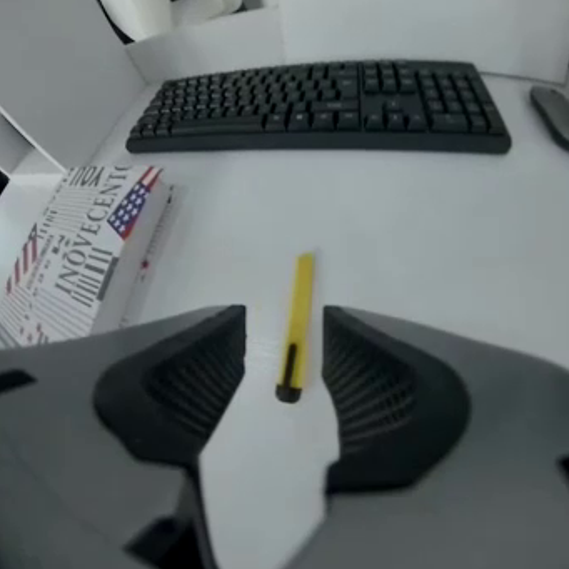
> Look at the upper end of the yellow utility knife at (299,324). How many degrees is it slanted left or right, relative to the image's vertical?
6 deg right
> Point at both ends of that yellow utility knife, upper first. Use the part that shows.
(306,252) and (289,402)
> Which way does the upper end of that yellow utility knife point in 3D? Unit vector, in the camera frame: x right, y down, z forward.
x=0.13, y=-0.97, z=0.22
